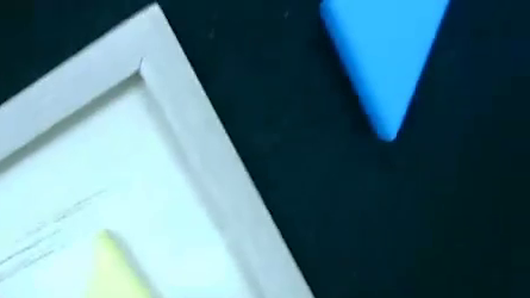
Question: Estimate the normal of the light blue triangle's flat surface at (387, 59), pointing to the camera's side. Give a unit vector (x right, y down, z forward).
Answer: (0.30, 0.14, -0.94)

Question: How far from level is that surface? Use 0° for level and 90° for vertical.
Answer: 5 degrees

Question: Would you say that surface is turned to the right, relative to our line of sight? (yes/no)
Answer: Yes

